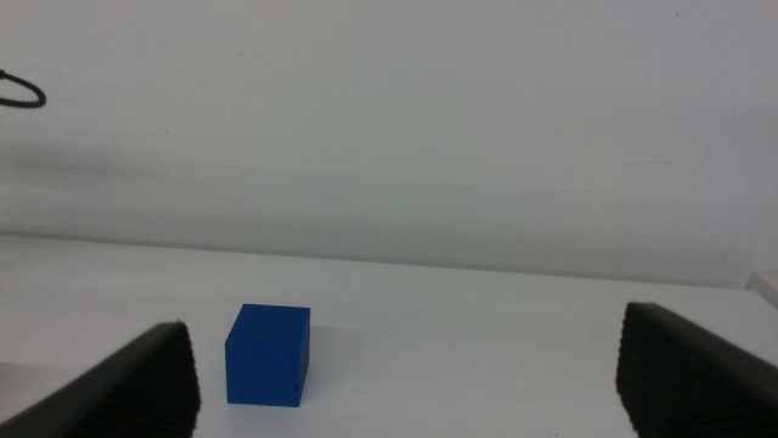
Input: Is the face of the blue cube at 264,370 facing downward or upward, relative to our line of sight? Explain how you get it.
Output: Normal (right, down, forward): (0.03, 0.40, -0.92)
Result: downward
